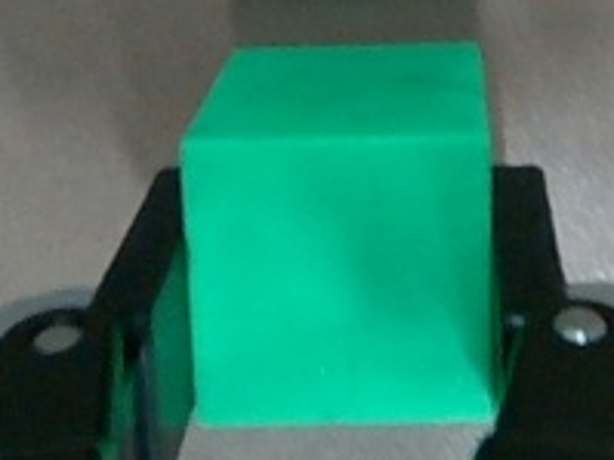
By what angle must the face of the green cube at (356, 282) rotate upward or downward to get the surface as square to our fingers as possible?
turn it downward by 6 degrees
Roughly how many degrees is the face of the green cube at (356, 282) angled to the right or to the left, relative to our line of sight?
to the left by 3 degrees
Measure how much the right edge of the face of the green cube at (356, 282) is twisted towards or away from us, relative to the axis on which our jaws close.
0 degrees
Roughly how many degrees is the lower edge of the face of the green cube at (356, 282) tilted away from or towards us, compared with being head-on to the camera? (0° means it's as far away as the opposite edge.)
away from us by 23 degrees
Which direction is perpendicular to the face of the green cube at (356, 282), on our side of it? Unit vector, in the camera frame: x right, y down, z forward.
[-0.08, 0.35, -0.93]
